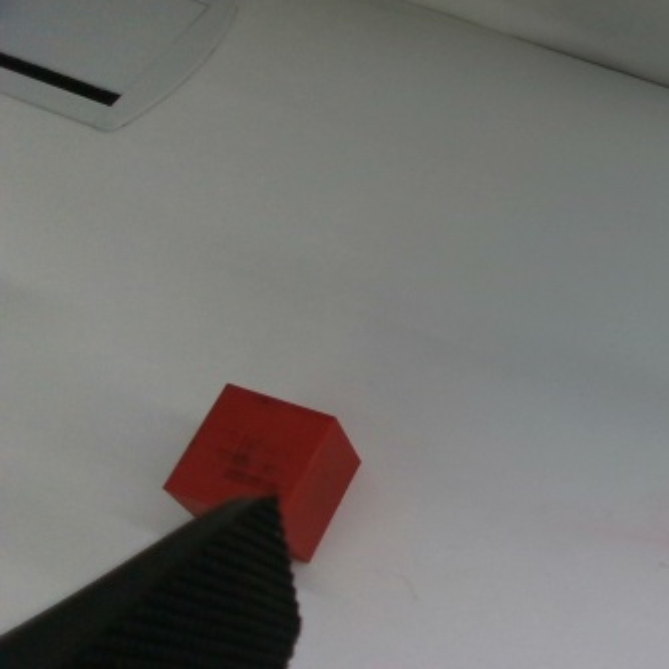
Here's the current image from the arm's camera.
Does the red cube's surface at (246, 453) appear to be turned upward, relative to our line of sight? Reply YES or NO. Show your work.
Normal (right, down, forward): [-0.20, -0.46, -0.87]
Result: YES
